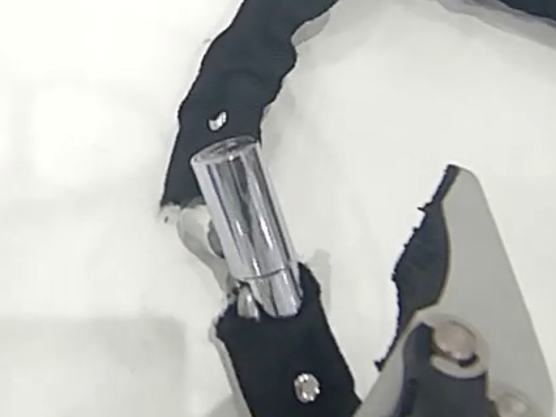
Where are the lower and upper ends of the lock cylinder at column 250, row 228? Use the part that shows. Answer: column 281, row 319 and column 219, row 141
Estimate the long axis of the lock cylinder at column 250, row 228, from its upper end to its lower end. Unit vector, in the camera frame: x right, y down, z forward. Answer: [0.31, 0.94, 0.13]
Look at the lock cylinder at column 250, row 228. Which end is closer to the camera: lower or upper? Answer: Upper
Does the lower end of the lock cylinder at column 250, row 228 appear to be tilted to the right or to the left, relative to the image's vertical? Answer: Right
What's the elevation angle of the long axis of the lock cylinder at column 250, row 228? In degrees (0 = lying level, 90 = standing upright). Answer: 17°
